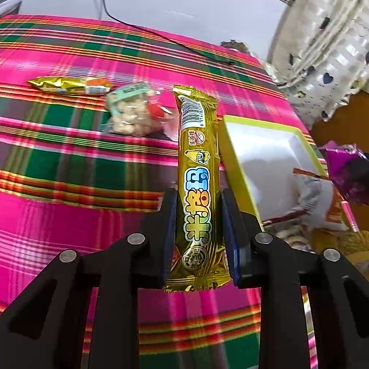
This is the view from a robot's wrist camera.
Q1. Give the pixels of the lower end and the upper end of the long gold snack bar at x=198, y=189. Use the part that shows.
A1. x=198, y=291 and x=197, y=85

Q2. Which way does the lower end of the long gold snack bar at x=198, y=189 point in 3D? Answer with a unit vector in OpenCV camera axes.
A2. (-0.02, 0.93, -0.38)

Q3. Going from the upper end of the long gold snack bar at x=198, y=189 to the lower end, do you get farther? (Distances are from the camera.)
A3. no

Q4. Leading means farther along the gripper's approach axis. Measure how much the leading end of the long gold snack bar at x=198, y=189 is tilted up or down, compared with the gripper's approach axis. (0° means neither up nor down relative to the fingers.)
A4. up by 41°

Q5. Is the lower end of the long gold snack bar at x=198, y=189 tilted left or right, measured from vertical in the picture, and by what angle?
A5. 0°

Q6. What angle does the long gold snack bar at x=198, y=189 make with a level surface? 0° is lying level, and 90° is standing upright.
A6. 11°

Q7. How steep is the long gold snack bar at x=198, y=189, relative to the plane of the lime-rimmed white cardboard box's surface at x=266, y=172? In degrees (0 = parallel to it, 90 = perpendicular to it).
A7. 11°

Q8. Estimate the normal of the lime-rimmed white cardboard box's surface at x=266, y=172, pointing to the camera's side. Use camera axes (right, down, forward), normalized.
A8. (0.31, -0.51, -0.80)

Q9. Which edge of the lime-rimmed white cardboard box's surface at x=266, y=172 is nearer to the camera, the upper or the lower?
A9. the lower edge

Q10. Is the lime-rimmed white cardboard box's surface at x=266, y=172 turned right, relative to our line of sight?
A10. yes

